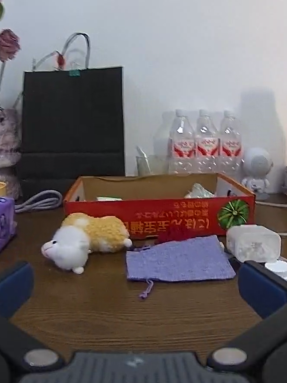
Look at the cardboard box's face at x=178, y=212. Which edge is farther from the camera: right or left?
Right.

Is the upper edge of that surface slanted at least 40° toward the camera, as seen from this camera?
No.

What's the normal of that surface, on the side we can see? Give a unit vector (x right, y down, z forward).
x=0.08, y=0.25, z=-0.96

